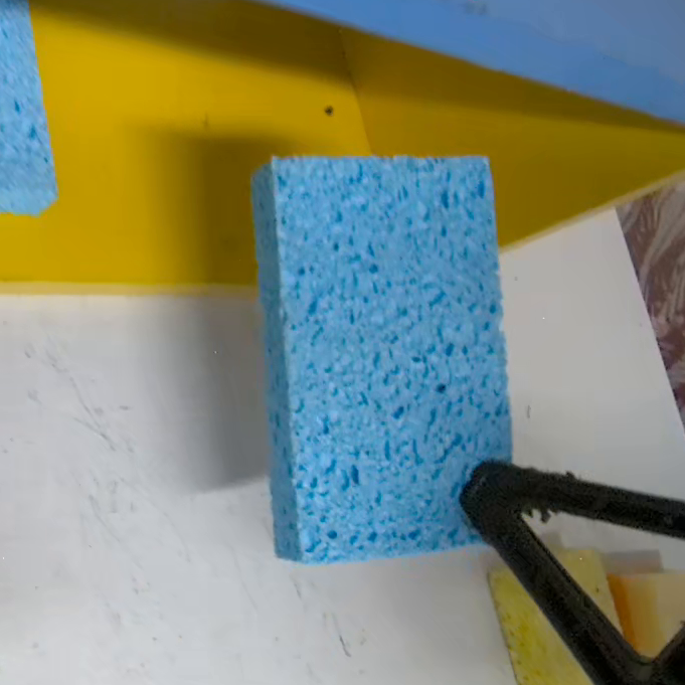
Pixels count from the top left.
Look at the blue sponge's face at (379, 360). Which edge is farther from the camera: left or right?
The right edge.

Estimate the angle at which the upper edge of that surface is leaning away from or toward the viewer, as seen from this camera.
7 degrees away from the viewer.

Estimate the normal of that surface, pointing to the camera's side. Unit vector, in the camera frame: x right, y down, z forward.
[0.59, -0.12, -0.80]

